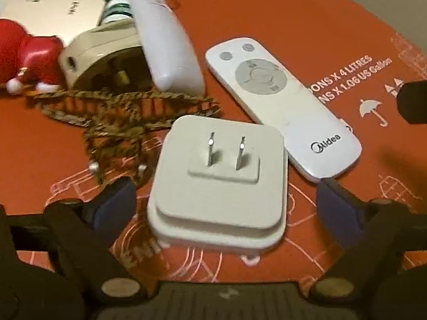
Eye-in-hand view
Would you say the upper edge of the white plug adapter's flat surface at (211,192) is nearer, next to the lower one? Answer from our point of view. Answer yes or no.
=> no
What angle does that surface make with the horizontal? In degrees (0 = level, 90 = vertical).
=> 9°
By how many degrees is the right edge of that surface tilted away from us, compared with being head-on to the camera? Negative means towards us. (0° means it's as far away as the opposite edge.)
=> 0
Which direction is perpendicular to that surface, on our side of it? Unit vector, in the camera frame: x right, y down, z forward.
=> (0.00, -0.40, -0.92)
